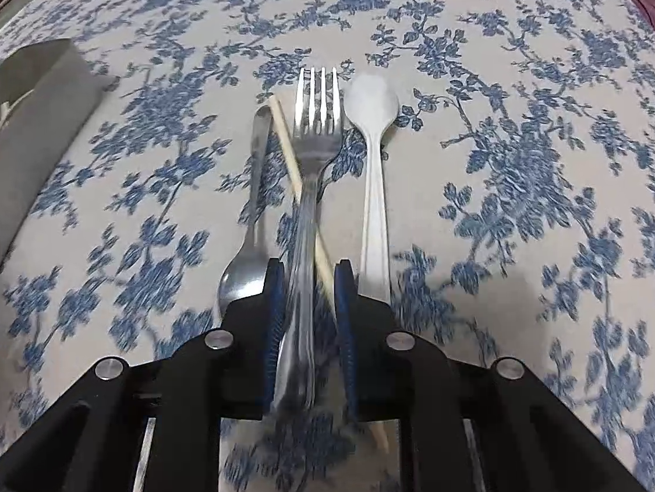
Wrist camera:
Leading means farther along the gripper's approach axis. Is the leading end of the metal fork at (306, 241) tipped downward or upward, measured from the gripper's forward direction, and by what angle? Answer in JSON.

{"direction": "up", "degrees": 42}

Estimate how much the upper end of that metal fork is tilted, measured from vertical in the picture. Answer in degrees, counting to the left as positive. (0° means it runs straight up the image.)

-5

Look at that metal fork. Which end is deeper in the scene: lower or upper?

upper

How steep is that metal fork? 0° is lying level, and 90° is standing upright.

0 deg

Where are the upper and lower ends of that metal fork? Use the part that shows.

(322, 67) and (289, 413)

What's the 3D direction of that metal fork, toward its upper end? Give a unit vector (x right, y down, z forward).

(0.06, -0.91, 0.40)

